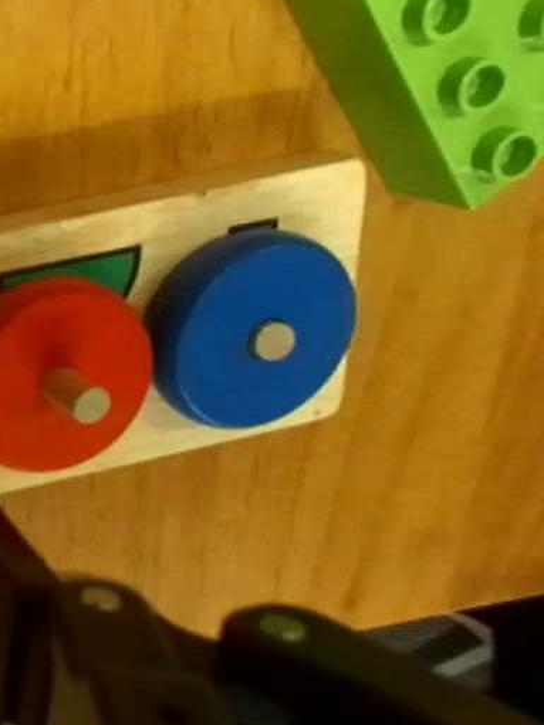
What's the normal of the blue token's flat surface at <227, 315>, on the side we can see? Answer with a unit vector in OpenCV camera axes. x=0.58, y=0.33, z=-0.74
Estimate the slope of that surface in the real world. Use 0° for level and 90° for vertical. 1°
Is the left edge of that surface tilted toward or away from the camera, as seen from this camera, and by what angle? Toward the camera by 36°
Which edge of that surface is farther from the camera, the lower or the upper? The lower edge
